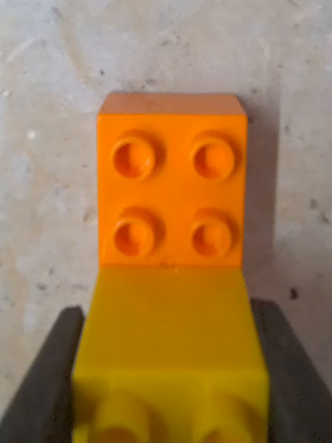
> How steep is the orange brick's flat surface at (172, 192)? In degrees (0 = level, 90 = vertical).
7°
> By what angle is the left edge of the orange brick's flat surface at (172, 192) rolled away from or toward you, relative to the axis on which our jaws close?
1° toward
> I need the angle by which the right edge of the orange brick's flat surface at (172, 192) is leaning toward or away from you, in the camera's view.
2° away
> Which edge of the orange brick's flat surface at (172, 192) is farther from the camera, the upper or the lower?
Lower
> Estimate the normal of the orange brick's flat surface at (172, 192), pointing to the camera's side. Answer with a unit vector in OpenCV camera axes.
[0.02, 0.35, -0.94]
